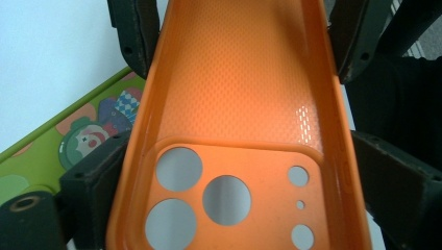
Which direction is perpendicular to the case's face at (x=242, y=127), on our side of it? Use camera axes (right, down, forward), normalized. [0.02, -0.41, -0.91]
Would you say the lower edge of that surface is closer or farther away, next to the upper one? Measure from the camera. Closer.
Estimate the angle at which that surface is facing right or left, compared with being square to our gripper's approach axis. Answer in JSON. {"direction": "right", "degrees": 2}
